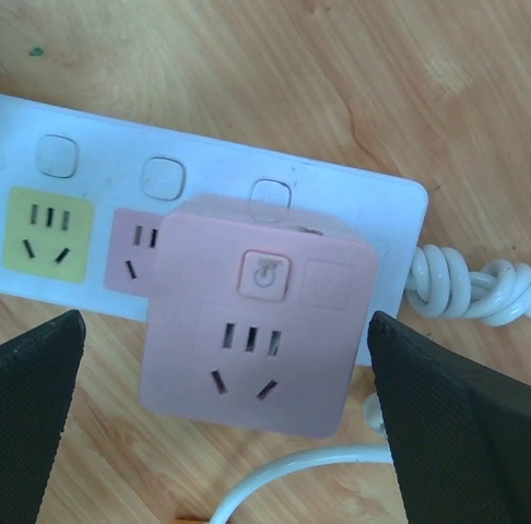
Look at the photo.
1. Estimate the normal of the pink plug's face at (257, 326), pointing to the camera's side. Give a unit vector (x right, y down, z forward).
x=0.04, y=0.16, z=-0.99
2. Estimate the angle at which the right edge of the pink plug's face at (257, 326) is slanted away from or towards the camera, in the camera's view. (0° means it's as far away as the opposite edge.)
Away by 2 degrees
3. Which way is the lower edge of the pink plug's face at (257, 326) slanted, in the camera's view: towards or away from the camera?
Away
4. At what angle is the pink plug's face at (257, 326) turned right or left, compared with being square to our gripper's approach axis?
0 degrees
